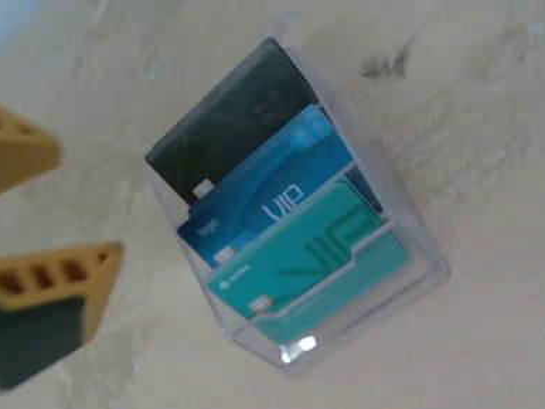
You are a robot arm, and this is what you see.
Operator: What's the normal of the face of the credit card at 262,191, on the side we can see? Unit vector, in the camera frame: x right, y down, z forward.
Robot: (-0.18, 0.32, -0.93)
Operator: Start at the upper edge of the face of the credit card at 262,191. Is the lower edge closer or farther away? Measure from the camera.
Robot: Farther away
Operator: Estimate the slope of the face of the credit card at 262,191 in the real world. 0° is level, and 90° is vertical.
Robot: 47°
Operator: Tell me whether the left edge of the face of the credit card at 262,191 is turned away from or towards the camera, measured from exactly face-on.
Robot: Away
